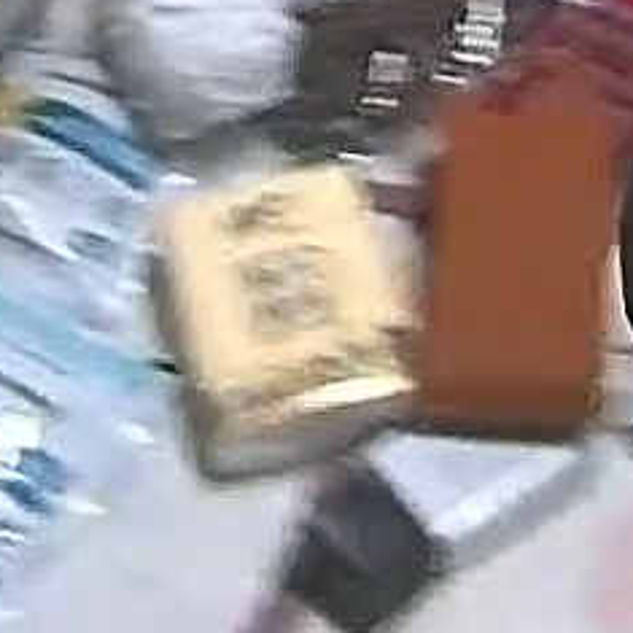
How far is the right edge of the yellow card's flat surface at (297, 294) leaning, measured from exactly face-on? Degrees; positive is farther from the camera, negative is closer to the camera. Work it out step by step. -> Normal (right, down, forward): [0.00, -0.51, -0.86]
Result: -1
